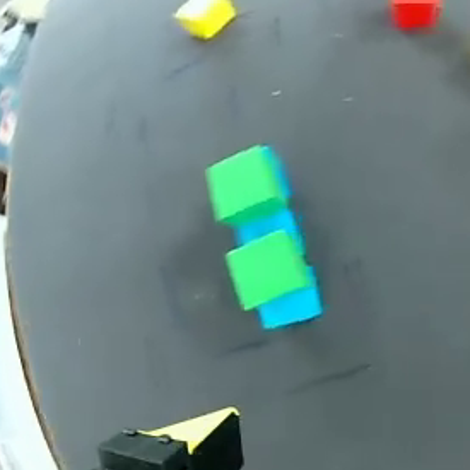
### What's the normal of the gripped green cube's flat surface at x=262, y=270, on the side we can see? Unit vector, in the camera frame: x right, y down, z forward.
x=-0.40, y=-0.15, z=-0.90

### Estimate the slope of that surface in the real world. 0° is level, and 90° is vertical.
1 degree

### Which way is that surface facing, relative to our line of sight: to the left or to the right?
to the left

